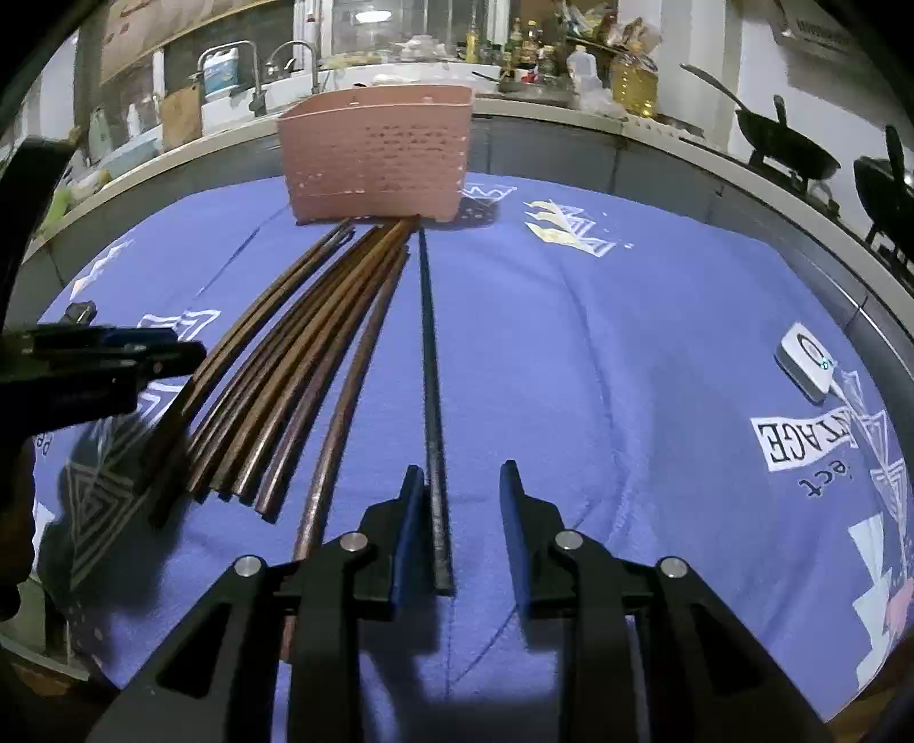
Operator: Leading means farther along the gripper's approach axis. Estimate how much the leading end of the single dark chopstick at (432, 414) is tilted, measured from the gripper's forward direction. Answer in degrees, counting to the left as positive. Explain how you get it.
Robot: Ends: upper (424, 231); lower (446, 596)
Axis, lower to upper (right, down, forward): [-0.09, -0.74, 0.66]
Fingers: [0.01, -0.20, 0.98]
Result: 7
